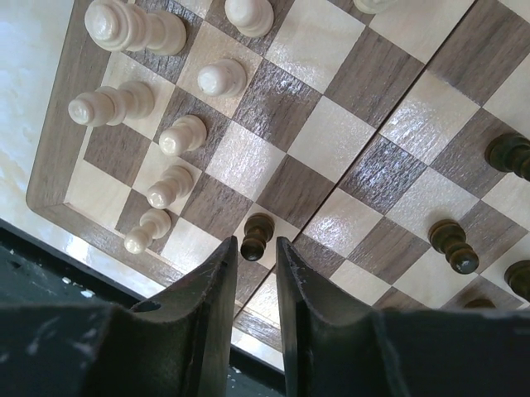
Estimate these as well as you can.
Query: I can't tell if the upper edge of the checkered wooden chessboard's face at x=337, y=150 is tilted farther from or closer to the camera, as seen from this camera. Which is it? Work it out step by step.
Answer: Normal (right, down, forward): [-0.15, 0.40, -0.90]
Result: closer
